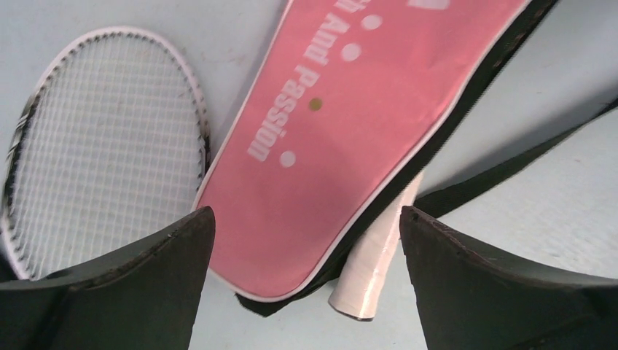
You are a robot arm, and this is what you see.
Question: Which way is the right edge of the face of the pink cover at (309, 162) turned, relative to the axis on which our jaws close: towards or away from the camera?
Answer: towards

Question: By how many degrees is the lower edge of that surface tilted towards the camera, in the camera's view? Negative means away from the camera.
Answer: 6

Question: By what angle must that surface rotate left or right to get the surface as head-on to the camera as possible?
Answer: turn it right by 19 degrees

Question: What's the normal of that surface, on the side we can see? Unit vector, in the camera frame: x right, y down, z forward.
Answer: (-0.32, -0.06, -0.95)

